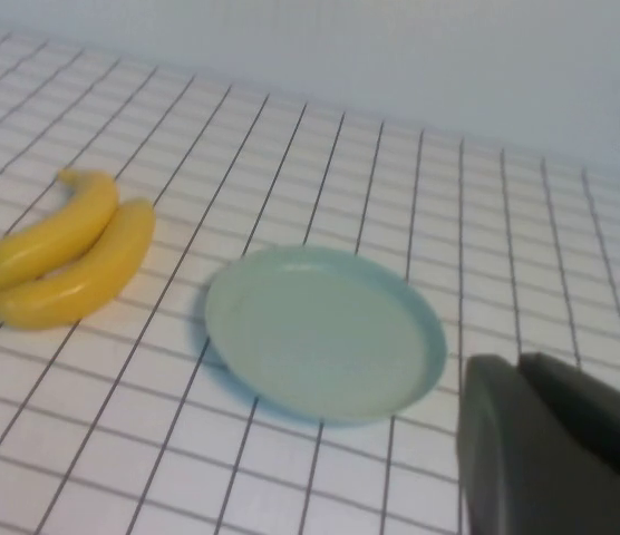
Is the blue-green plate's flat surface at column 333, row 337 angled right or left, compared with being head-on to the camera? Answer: right
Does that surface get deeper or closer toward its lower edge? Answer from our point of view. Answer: closer
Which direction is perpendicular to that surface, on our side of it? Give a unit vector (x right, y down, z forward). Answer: (0.17, -0.73, -0.66)
